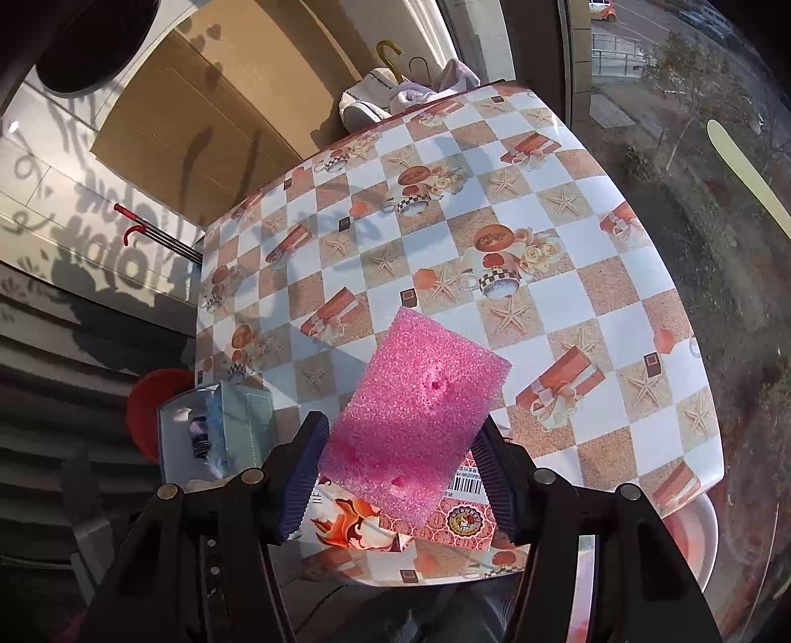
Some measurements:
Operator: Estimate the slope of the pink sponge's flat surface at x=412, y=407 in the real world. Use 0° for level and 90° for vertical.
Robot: 12 deg
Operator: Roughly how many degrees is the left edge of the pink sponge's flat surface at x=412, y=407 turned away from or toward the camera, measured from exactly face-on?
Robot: away by 7 deg
